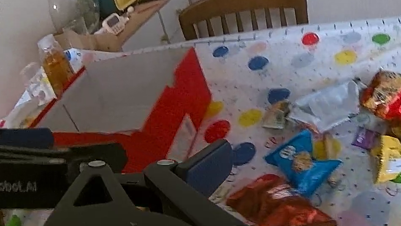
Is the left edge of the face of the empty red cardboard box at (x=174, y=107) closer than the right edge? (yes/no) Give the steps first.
Normal (right, down, forward): (0.89, -0.09, -0.44)
Result: yes
